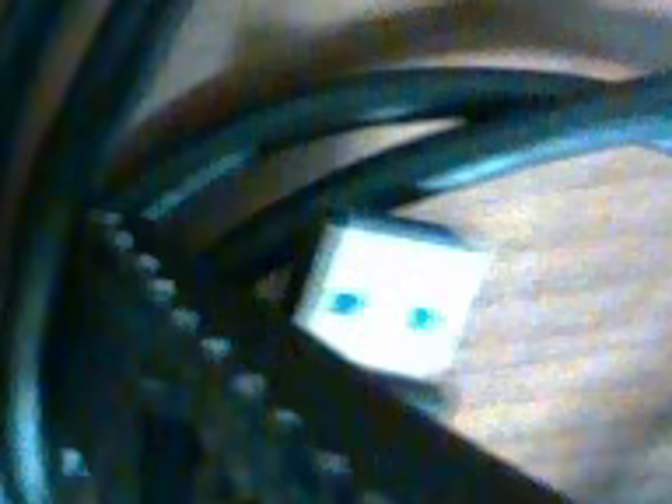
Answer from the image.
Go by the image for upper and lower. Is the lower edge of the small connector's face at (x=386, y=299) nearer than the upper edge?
no
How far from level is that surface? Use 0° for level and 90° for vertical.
2°
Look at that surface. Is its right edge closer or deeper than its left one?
deeper
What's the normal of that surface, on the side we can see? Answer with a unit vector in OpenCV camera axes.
x=0.49, y=0.52, z=-0.71
